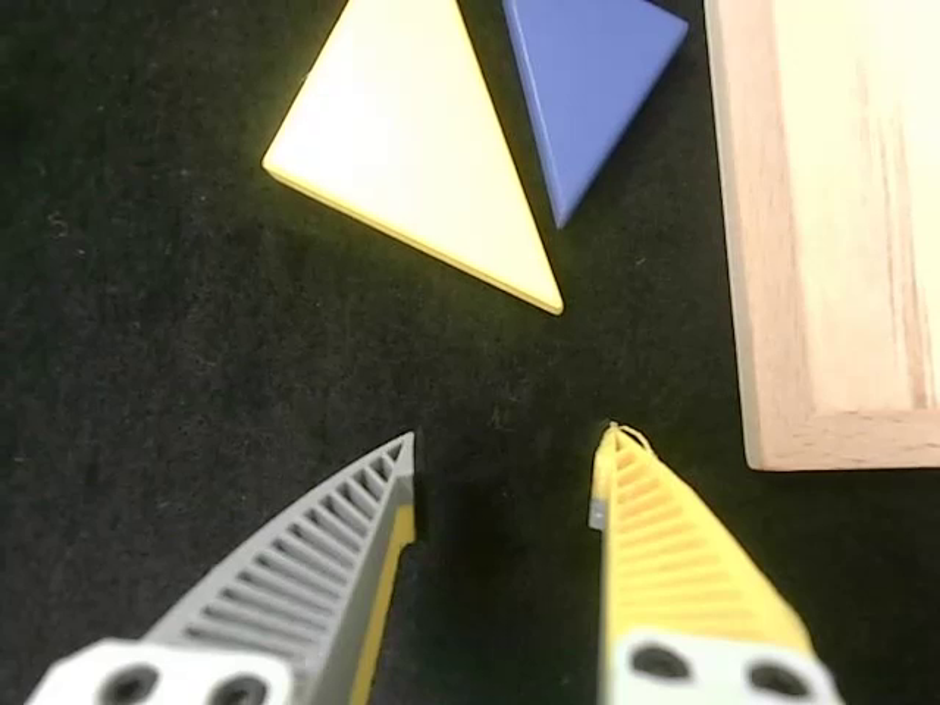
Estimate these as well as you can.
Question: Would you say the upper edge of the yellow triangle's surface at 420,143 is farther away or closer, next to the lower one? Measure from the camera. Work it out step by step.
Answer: Normal (right, down, forward): x=-0.05, y=-0.14, z=-0.99
Result: farther away

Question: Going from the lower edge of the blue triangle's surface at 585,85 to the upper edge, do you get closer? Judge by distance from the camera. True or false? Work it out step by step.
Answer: Normal (right, down, forward): x=-0.07, y=-0.13, z=-0.99
Result: false

